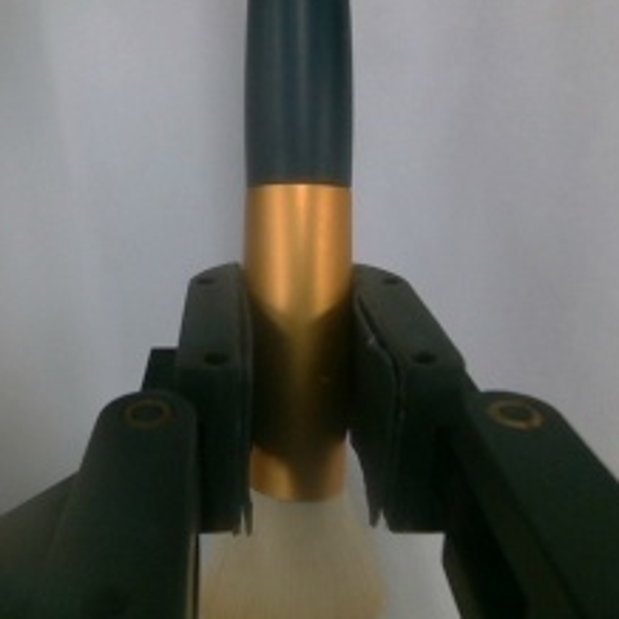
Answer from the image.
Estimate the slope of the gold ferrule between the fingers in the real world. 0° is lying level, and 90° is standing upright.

16 deg

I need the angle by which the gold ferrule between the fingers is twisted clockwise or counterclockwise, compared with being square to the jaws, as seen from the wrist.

0 deg

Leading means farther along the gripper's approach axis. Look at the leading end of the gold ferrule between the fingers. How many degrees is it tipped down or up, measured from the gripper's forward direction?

Up by 75 deg

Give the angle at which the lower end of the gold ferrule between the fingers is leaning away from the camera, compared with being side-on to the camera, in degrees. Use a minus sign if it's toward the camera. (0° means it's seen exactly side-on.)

9

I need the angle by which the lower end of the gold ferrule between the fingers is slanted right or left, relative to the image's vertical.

Left by 1 deg

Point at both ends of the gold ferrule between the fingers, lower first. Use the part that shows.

(299, 498) and (303, 184)

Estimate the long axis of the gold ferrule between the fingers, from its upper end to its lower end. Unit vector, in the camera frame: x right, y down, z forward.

[-0.01, 0.99, 0.10]

